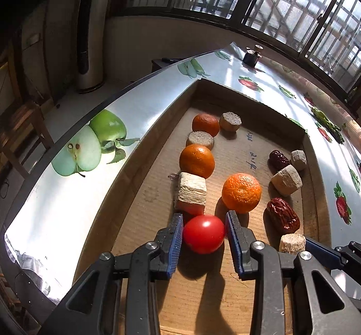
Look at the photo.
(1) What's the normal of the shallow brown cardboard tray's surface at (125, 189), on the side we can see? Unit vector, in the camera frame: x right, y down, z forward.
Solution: (0.94, 0.25, -0.22)
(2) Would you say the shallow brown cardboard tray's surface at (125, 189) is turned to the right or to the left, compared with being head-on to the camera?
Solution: to the right
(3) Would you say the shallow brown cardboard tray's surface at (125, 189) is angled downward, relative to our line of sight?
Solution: yes
